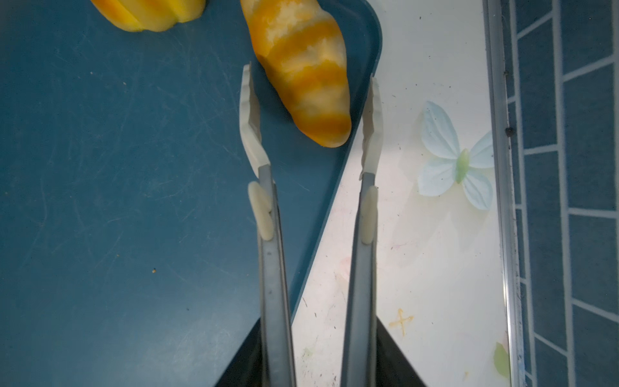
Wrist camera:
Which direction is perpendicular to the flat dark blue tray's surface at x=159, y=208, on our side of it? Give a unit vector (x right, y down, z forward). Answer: x=0.12, y=0.03, z=-0.99
